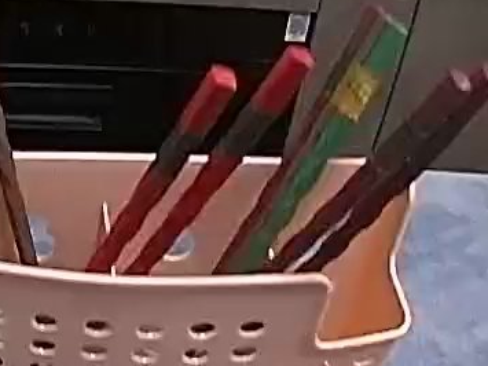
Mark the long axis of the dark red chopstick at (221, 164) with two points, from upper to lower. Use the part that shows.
(307, 50) and (131, 277)

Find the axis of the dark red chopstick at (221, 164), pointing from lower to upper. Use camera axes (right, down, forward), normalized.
(0.54, -0.64, -0.54)

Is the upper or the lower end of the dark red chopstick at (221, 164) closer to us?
The upper end.

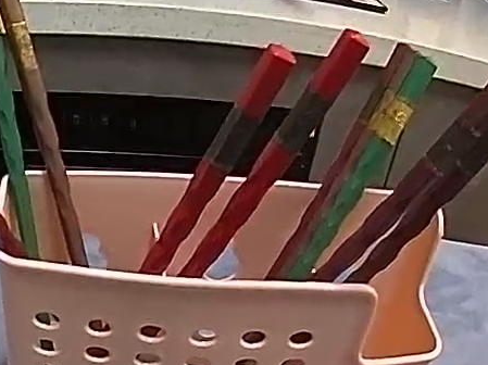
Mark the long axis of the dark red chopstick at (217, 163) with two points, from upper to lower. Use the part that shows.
(286, 49) and (145, 276)

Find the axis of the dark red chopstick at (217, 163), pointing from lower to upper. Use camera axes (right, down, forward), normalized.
(0.49, -0.72, -0.49)

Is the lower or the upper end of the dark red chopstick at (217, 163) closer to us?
The upper end.

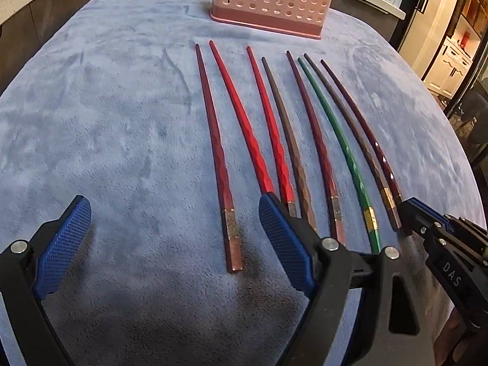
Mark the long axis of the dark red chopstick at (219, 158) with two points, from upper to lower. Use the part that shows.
(196, 44) and (235, 272)

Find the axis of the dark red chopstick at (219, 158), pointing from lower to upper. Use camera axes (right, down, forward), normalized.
(-0.19, -0.87, 0.46)

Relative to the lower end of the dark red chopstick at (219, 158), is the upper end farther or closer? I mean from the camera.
Farther.

